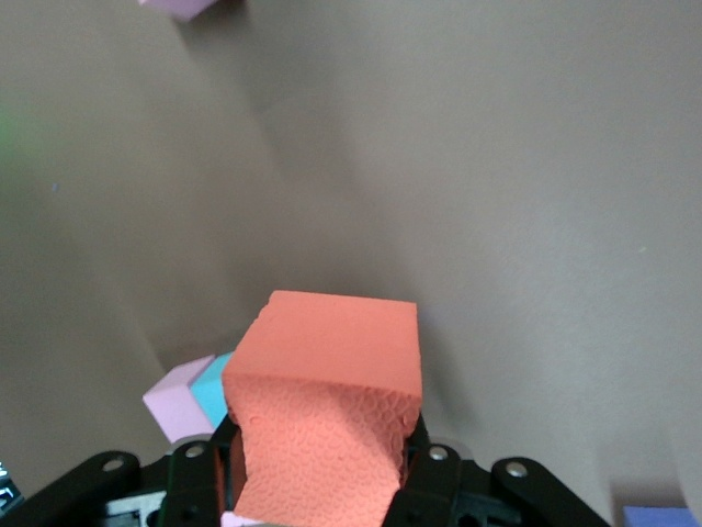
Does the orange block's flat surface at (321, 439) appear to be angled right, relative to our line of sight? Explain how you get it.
Normal (right, down, forward): [-0.09, 0.30, -0.95]
Result: No
